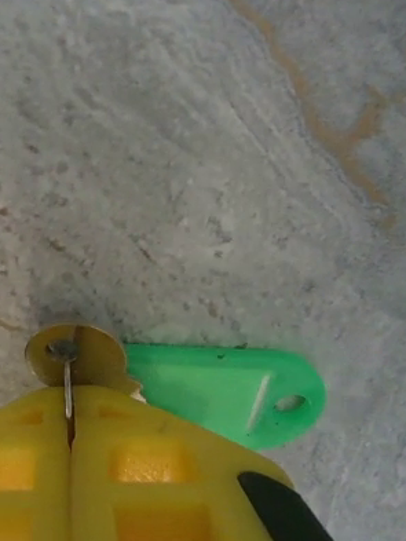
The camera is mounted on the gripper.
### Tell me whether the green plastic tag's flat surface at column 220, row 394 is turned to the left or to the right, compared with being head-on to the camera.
Right.

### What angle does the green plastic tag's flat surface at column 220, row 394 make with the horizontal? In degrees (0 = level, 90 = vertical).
3°.

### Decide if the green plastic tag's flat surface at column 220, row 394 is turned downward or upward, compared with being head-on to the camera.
Down.

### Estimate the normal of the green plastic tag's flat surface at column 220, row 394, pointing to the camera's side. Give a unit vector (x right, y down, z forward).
(0.21, 0.51, -0.83)

